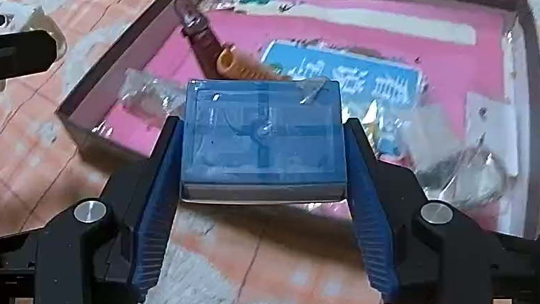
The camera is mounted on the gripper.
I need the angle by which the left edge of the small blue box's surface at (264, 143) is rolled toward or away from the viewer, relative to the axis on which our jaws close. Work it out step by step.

Normal (right, down, forward): (-0.13, -0.17, -0.98)
Line between the fingertips: (1.00, 0.00, 0.02)
Result: 9° away from the viewer

